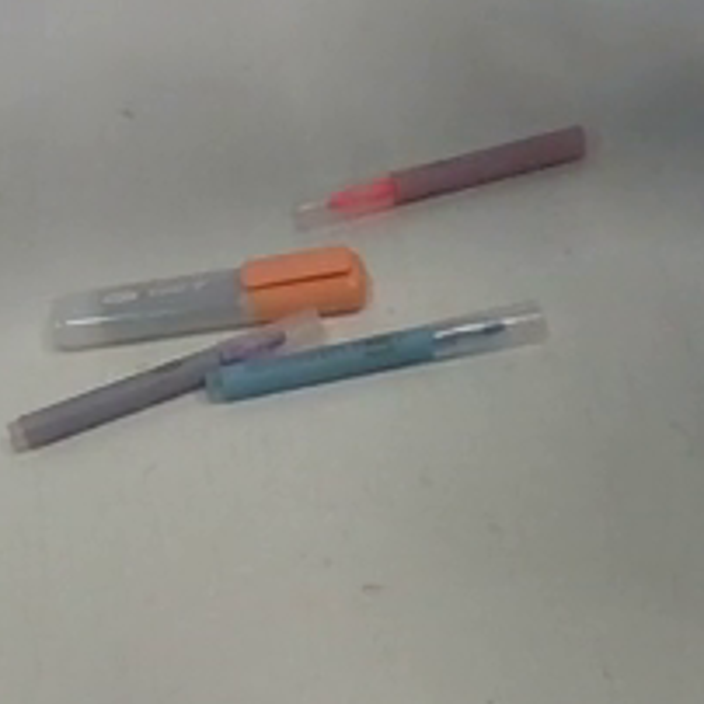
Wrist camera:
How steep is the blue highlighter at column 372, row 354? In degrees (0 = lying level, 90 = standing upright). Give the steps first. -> Ends: right column 545, row 320; left column 206, row 388
Axis, left to right (right, down, forward): (0.98, -0.17, 0.09)
Up: (-0.09, -0.77, -0.64)
Result: 1°.
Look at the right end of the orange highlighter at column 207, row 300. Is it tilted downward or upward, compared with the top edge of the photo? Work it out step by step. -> Ends: right column 367, row 271; left column 49, row 329
Result: Upward.
